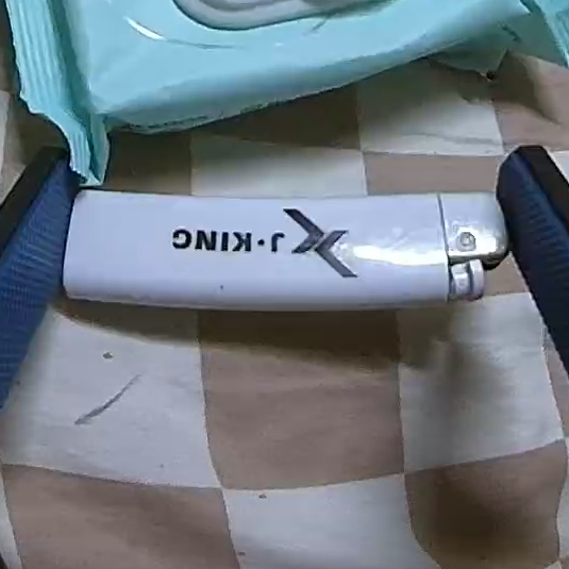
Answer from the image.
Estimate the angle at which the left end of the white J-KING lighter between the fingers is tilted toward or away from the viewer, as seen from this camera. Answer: toward by 3 degrees
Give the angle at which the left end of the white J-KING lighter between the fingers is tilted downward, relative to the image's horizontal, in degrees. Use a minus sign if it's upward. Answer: -1
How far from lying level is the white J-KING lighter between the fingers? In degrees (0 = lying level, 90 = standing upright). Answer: 15 degrees
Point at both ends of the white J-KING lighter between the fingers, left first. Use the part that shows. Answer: (61, 243) and (506, 249)
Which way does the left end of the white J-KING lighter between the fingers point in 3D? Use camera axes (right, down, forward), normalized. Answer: [-1.00, -0.01, -0.05]
